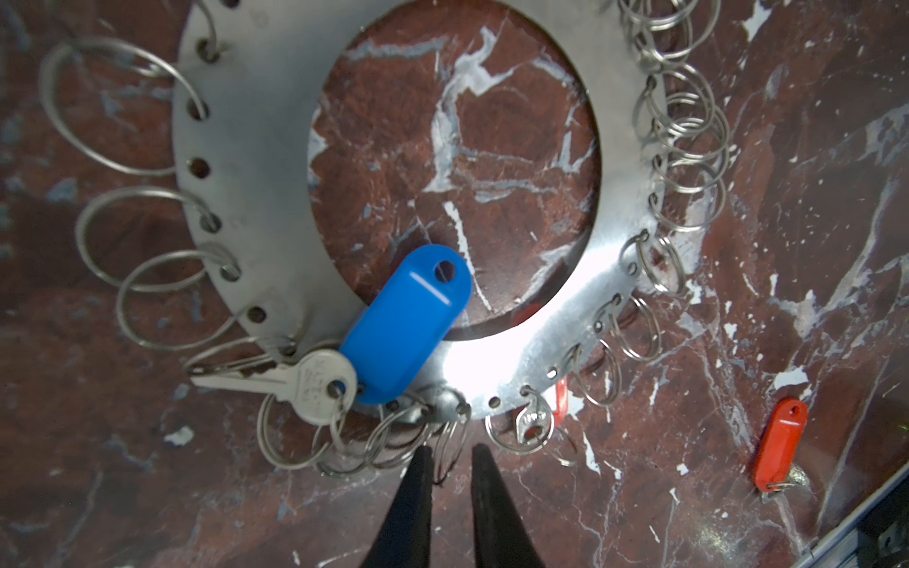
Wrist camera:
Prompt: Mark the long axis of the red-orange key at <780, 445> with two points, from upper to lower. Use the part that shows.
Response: <797, 399> and <763, 492>

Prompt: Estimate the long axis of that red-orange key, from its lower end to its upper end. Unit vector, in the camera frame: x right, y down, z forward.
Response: [0.29, -0.95, -0.08]

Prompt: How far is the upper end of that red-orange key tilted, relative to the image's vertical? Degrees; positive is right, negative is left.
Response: 20

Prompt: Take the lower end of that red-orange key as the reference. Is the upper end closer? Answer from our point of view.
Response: Yes.

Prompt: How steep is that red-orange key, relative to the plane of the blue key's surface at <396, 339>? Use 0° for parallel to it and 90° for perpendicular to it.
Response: 6 degrees.

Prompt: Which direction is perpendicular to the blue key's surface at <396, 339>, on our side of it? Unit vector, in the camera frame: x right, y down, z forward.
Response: [0.24, 0.25, -0.94]

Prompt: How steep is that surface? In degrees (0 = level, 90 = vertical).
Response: 3 degrees.

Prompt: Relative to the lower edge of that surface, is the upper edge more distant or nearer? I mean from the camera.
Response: Nearer.

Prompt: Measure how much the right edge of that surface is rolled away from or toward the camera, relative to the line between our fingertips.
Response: 13 degrees away.

